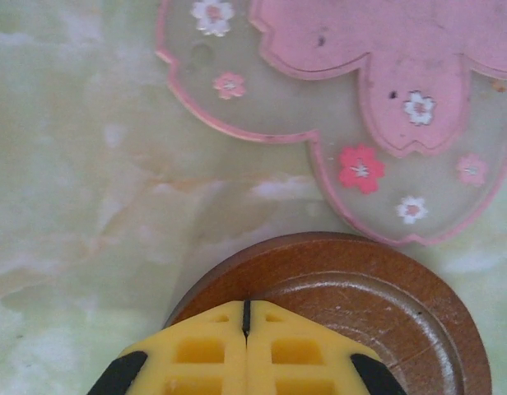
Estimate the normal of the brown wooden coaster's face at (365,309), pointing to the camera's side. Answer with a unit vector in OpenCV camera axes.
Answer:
(0.10, 0.18, -0.98)
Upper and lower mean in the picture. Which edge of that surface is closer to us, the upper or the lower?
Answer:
Upper.
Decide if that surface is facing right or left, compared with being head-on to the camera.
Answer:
Right.
